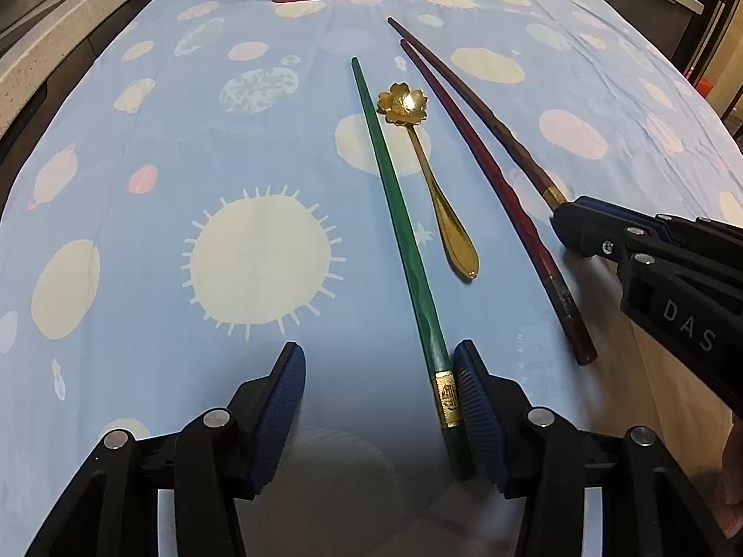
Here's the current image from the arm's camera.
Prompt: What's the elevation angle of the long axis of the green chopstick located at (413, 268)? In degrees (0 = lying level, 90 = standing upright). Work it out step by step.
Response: Ends: upper (353, 57); lower (465, 480)
Axis, lower to upper (right, down, forward): (-0.18, -0.89, 0.42)
Up: (0.03, -0.42, -0.91)
Result: 1 deg

